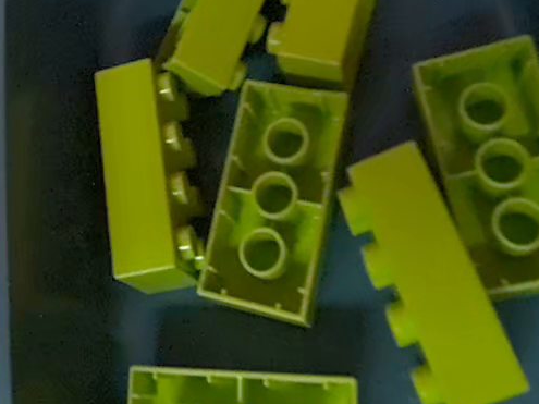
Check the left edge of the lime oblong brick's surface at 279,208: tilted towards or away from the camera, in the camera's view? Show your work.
Normal (right, down, forward): [-0.17, -0.22, -0.96]
Result: Away from the camera.
